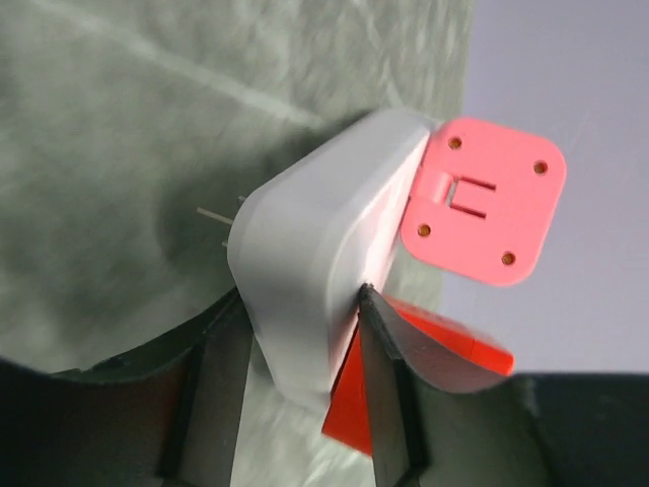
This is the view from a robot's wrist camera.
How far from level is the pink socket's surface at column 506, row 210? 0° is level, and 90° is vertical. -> 69°
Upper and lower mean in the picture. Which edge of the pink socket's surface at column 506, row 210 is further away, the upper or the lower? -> the upper edge
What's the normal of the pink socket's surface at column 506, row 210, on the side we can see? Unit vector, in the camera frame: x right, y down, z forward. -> (-0.29, -0.12, -0.95)
